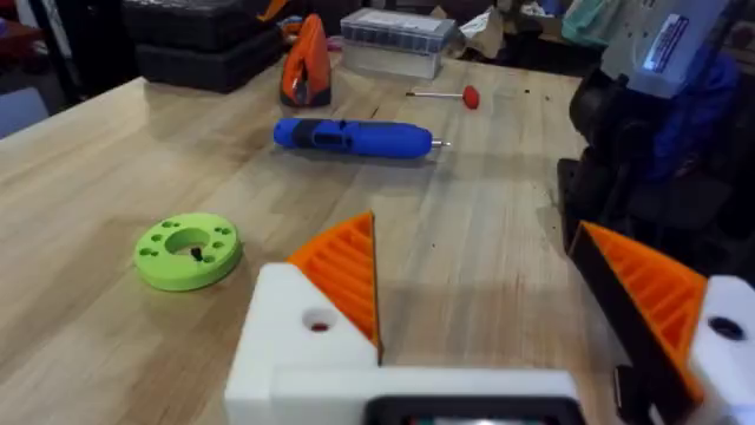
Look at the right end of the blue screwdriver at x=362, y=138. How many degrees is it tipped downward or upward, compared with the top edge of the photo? Downward by 4°.
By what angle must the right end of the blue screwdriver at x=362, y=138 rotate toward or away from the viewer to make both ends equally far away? Turn it away from the viewer by 7°.
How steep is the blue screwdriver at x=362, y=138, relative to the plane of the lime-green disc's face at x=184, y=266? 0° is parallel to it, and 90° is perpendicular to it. 2°.
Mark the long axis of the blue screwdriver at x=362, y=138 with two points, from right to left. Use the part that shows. x=449, y=143 and x=274, y=132
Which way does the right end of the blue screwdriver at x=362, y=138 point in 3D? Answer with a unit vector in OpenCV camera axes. x=0.99, y=0.08, z=-0.08
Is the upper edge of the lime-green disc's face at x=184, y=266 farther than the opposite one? Yep.
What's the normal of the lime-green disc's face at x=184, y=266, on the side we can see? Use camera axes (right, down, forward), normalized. x=0.05, y=-0.79, z=-0.61
